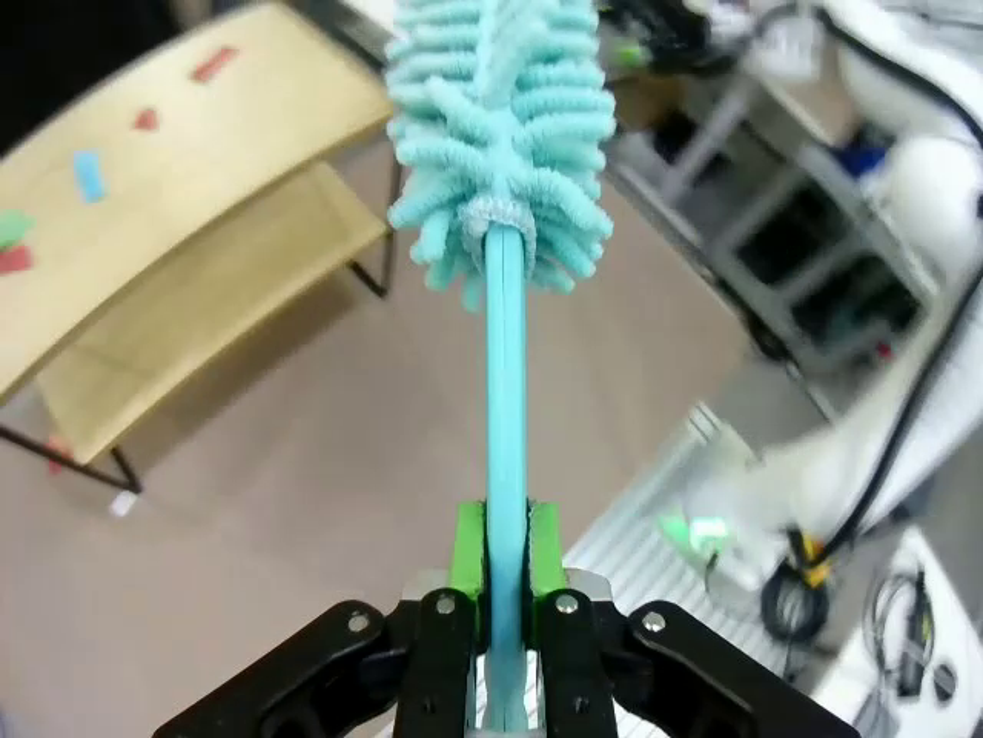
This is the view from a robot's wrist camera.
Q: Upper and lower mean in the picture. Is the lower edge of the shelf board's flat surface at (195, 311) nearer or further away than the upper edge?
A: nearer
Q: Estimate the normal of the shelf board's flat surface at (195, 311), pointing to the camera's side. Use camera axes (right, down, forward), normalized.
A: (0.22, -0.33, -0.92)
